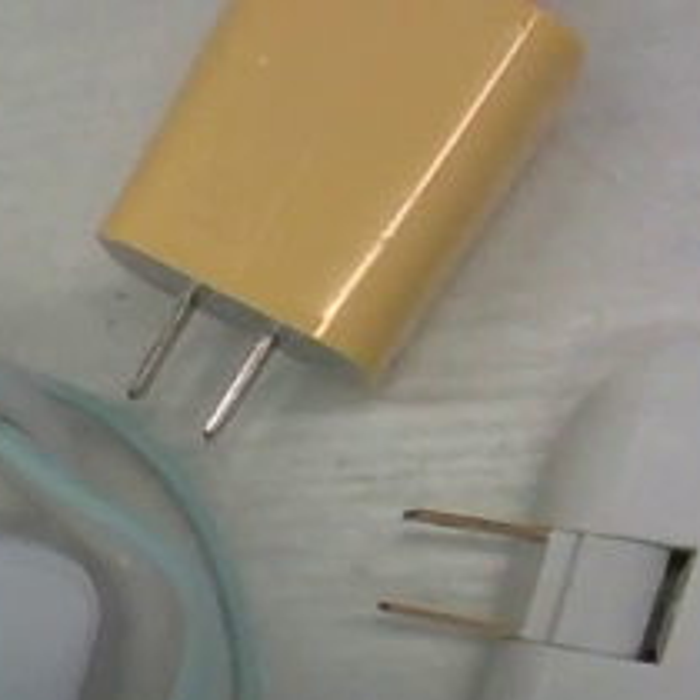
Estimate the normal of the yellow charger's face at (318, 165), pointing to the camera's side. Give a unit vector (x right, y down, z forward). x=-0.07, y=-0.23, z=-0.97
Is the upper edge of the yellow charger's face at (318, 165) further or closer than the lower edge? Further
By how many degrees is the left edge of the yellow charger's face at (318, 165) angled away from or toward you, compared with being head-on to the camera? 6 deg away from me
